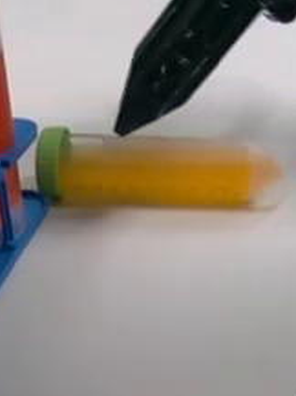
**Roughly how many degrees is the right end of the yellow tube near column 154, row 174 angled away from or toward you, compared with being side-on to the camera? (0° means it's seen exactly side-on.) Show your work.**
Ends: right column 279, row 179; left column 36, row 170
Axis, left to right (right, down, forward): (0.99, 0.07, -0.13)
Result: toward me by 7 degrees

